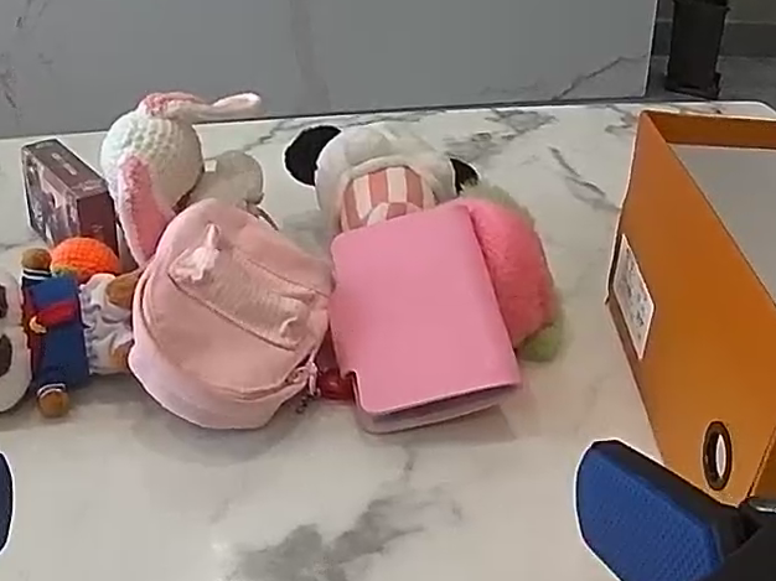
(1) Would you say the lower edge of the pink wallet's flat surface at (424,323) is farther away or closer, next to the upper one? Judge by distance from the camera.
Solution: closer
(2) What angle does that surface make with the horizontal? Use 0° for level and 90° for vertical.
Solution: 28°
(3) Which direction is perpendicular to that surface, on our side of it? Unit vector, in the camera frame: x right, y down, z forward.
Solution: [-0.20, -0.53, -0.83]
